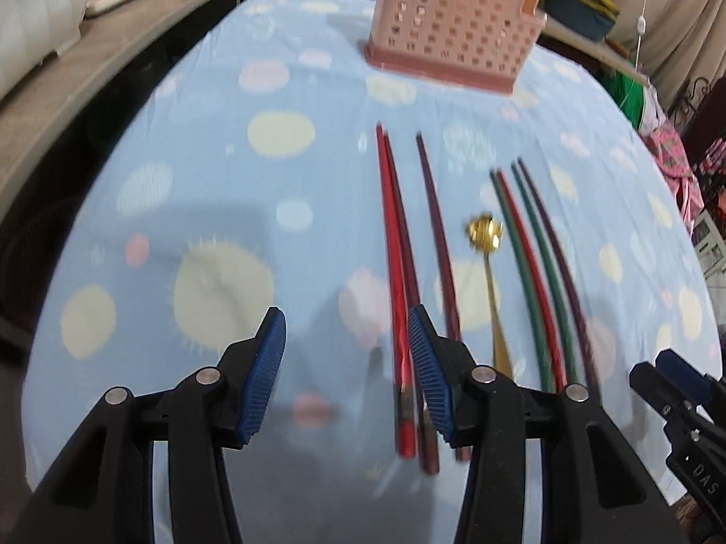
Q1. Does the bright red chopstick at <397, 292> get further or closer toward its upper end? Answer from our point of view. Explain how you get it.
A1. Ends: upper <379, 124>; lower <405, 459>
Axis, lower to upper (right, down, forward): (-0.03, -0.91, 0.42)
Result: Further

